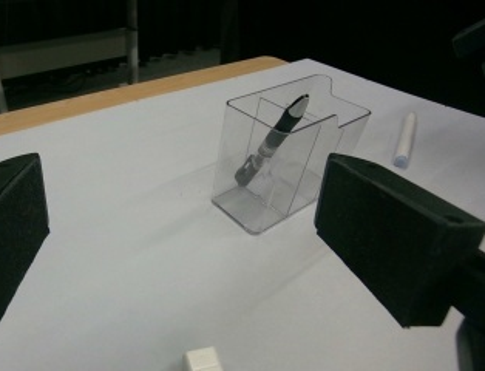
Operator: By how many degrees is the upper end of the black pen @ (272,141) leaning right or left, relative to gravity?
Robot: 19 degrees right
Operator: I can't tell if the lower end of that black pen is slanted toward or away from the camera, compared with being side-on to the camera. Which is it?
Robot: away
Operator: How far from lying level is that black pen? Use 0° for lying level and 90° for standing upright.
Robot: 68 degrees
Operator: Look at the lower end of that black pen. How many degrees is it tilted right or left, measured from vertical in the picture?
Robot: 39 degrees left
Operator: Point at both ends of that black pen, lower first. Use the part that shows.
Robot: (238,183) and (308,95)
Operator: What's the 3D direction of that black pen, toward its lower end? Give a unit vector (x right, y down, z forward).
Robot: x=-0.43, y=0.53, z=0.73
